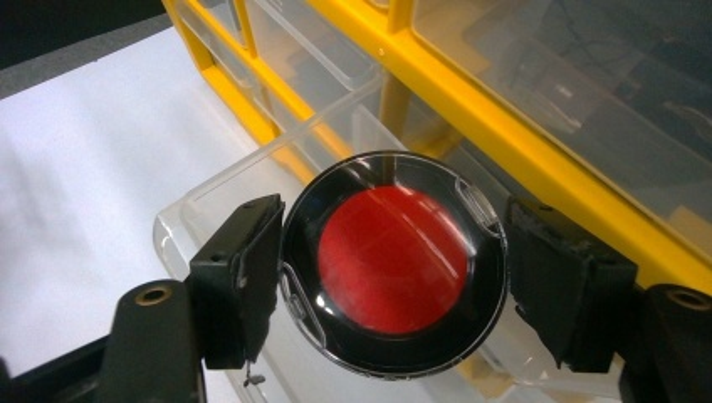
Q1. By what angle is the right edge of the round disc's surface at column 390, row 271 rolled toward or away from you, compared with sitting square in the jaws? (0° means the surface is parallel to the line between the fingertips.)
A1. Toward by 3 degrees.

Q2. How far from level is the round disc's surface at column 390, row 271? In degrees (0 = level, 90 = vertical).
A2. 6 degrees.

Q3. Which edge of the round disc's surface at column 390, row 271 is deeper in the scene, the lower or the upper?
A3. Upper.

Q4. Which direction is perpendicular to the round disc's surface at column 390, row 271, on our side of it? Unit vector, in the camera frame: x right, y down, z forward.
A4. [-0.05, -0.36, -0.93]

